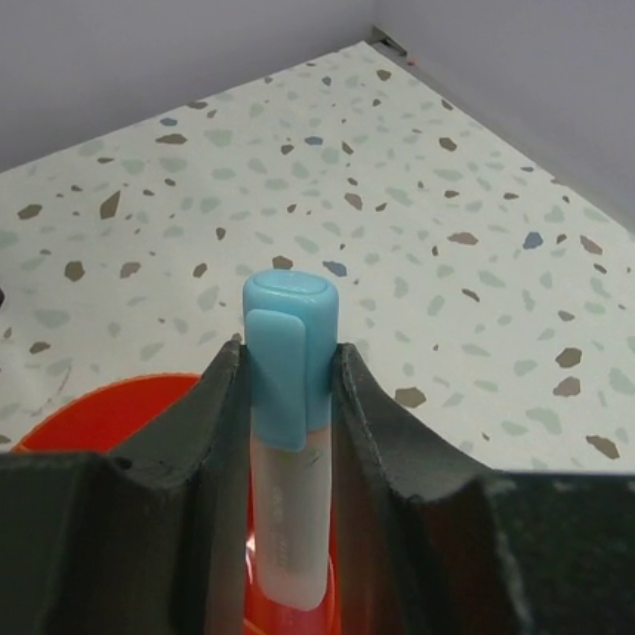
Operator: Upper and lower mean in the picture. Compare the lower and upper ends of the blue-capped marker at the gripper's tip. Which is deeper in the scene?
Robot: lower
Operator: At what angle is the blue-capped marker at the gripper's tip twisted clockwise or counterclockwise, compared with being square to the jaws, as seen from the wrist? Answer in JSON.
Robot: {"direction": "none", "degrees": 0}
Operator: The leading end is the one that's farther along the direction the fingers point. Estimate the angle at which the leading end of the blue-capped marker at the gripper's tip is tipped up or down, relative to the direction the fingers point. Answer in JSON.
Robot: {"direction": "up", "degrees": 70}
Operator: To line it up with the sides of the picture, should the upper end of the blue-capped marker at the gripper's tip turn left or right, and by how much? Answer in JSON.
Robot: {"turn": "none", "degrees": 0}
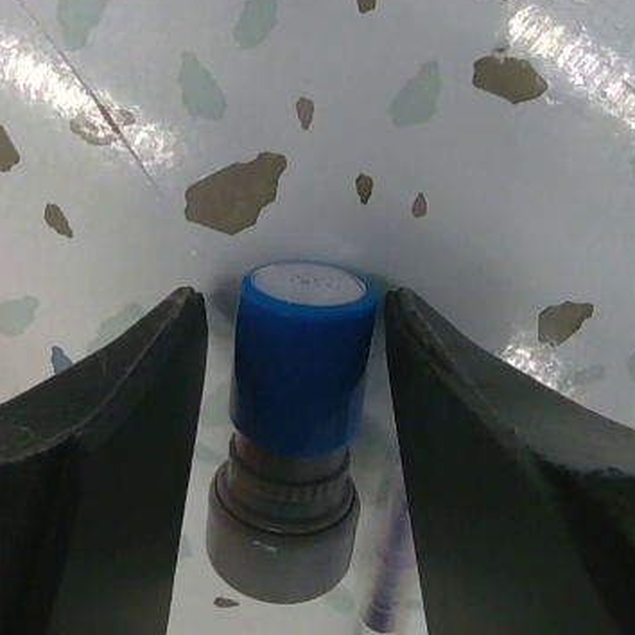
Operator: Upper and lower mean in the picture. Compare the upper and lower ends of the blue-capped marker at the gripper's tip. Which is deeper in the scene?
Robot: lower
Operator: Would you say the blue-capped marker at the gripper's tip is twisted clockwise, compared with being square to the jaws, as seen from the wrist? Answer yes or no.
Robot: yes
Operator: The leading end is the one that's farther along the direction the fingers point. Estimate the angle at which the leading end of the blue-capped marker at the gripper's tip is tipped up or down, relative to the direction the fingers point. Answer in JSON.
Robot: {"direction": "up", "degrees": 53}
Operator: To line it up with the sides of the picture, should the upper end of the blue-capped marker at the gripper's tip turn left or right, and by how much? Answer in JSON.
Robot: {"turn": "left", "degrees": 7}
